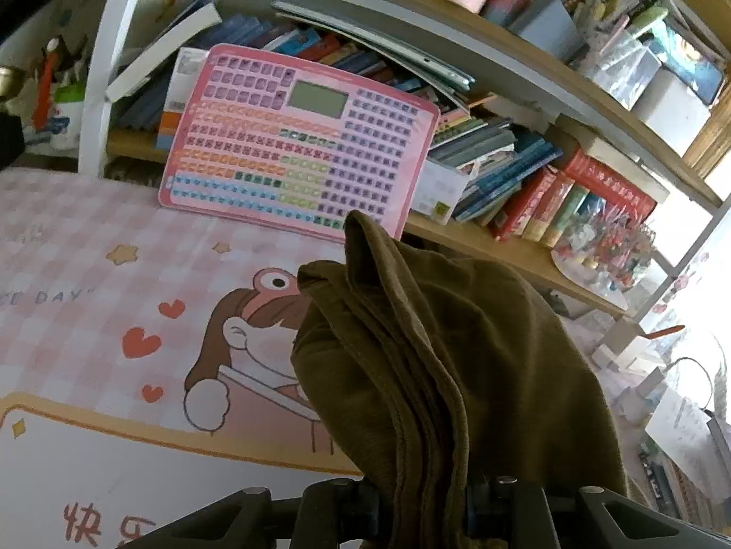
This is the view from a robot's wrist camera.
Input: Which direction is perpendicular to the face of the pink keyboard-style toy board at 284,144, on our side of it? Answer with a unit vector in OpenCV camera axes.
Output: (0.24, 0.15, -0.96)
